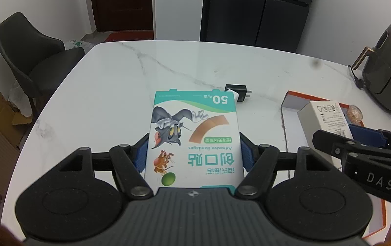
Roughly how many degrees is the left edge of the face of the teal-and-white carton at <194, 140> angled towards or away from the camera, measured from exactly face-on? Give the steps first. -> Normal (right, down, forward): [0.01, -0.48, -0.88]
Result: 0 degrees
